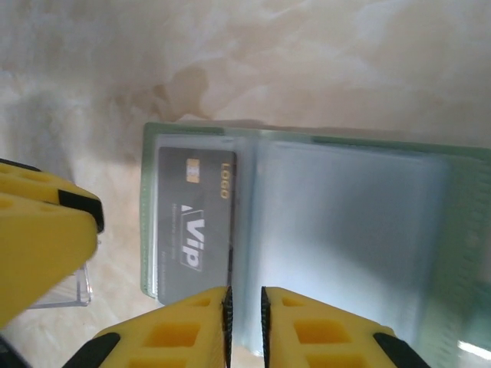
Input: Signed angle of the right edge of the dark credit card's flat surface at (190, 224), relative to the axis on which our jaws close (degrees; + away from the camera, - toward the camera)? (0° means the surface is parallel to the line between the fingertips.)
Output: -33
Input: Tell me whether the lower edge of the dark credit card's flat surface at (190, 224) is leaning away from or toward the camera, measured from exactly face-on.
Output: Away.
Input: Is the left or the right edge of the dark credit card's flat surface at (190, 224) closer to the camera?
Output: Right.
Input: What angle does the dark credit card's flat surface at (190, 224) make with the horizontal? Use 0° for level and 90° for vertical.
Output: 1°.
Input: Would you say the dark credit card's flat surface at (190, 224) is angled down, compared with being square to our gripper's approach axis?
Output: No.
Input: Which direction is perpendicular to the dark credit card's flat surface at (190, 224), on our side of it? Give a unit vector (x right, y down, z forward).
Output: (-0.55, 0.08, -0.83)
